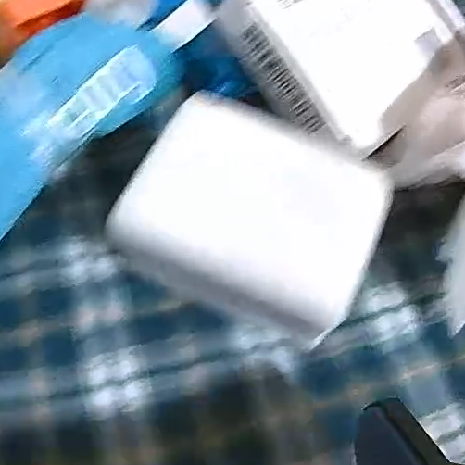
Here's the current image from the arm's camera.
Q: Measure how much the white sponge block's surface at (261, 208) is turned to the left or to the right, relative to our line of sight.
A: to the right by 9 degrees
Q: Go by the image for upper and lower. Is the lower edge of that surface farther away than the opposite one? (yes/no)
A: no
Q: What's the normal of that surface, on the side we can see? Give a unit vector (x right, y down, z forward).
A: x=0.09, y=-0.43, z=-0.90
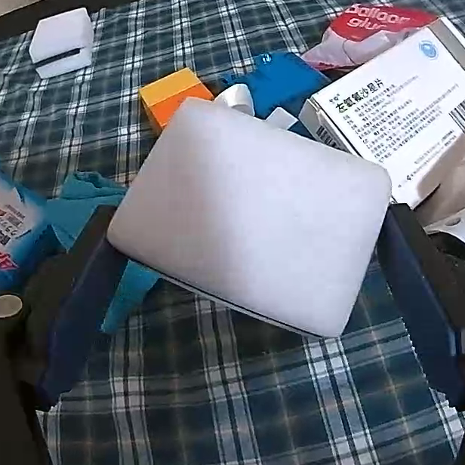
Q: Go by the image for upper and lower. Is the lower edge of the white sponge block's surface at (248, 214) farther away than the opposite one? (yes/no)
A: no
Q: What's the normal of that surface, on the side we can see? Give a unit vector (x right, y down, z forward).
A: x=0.00, y=-0.24, z=-0.97
